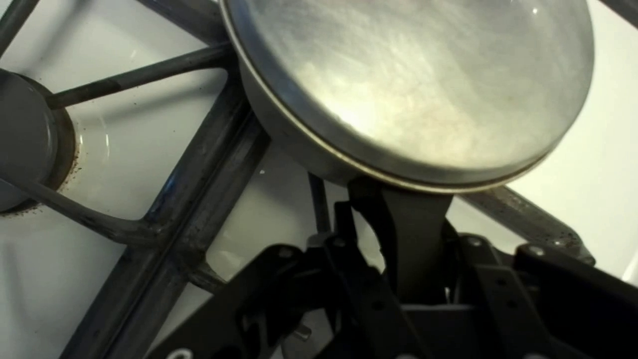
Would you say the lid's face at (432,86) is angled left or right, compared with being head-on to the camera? right
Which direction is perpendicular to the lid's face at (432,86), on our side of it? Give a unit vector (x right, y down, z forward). [0.20, -0.05, -0.98]
